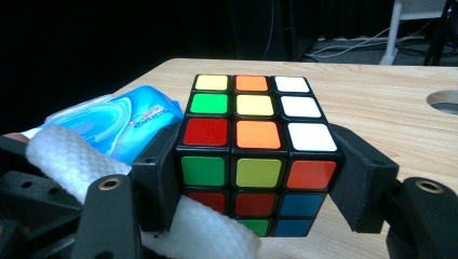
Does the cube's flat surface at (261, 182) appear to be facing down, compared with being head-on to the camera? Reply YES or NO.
YES
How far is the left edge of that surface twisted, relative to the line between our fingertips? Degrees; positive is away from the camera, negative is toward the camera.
0
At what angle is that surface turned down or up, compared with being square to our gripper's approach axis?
15° down.
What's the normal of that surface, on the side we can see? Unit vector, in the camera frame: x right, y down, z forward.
[0.00, 0.54, -0.84]
